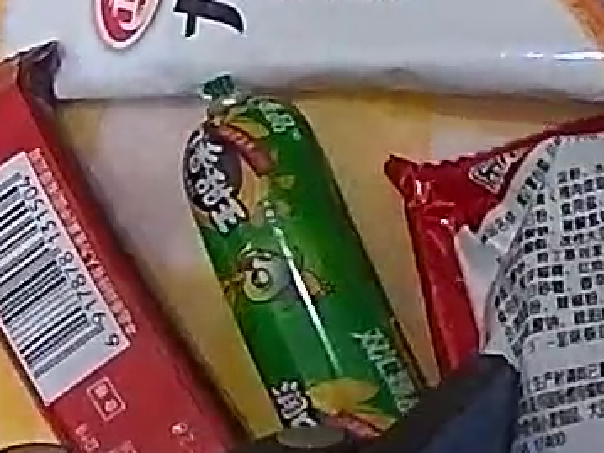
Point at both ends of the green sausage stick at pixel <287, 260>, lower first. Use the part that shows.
<368, 436> and <214, 80>
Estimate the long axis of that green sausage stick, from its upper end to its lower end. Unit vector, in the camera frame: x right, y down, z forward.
x=0.39, y=0.89, z=-0.24
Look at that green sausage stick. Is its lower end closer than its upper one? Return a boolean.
true
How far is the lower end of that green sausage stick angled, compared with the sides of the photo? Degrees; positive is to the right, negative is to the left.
23
